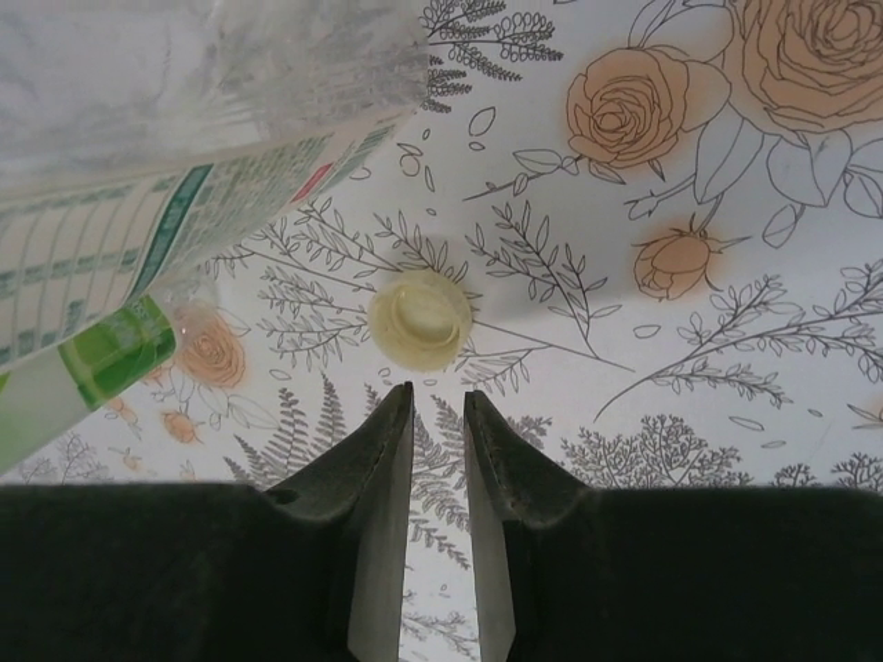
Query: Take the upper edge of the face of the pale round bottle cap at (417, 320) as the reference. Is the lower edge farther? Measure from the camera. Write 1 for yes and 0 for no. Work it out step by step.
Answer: Normal (right, down, forward): x=-0.33, y=0.47, z=-0.82
Result: 1
